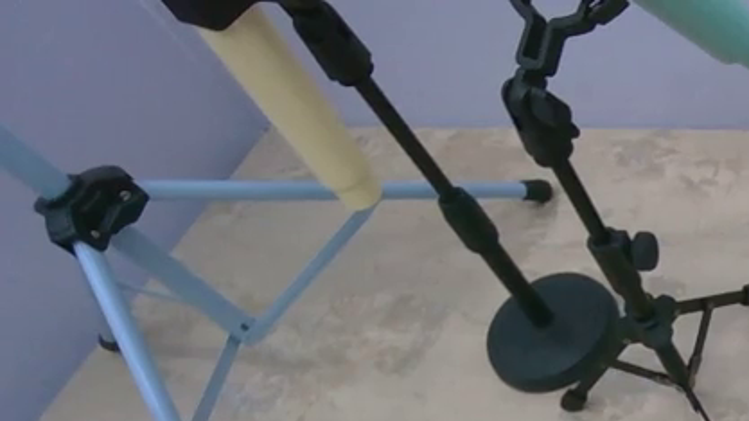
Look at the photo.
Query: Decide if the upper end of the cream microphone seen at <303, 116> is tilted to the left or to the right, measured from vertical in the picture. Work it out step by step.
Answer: Ends: upper <226, 12>; lower <370, 206>
Result: left
